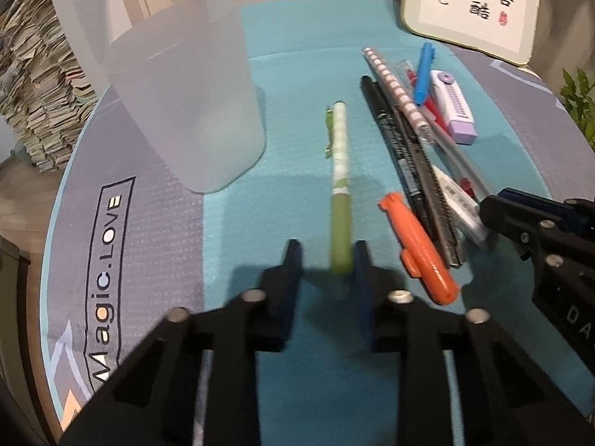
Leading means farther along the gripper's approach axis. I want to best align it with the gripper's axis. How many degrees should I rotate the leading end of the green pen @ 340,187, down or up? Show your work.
Ends: upper 336,101; lower 342,274
Axis, lower to upper (right, down, forward): [0.04, -0.93, 0.36]
Fingers: [0.11, -0.41, 0.91]
Result: turn it 45° down
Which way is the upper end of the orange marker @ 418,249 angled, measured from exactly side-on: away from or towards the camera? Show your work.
Ends: upper 387,193; lower 447,304
Axis, lower to upper (right, down, forward): [-0.31, -0.85, 0.42]
Result: away from the camera
